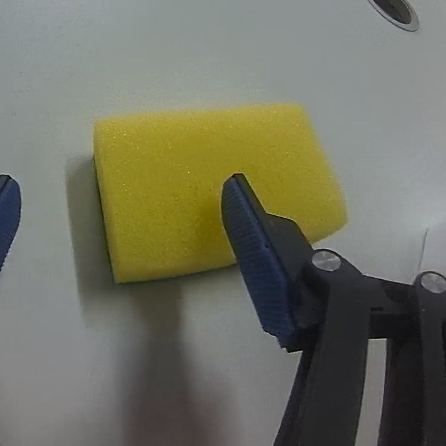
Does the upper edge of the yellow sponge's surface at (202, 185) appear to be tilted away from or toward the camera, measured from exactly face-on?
Away.
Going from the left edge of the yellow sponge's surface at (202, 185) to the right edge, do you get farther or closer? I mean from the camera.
Farther.
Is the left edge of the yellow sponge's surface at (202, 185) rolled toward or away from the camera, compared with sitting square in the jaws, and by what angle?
Toward by 6 deg.
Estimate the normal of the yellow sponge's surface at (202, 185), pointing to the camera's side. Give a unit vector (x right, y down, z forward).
x=0.36, y=-0.22, z=-0.91
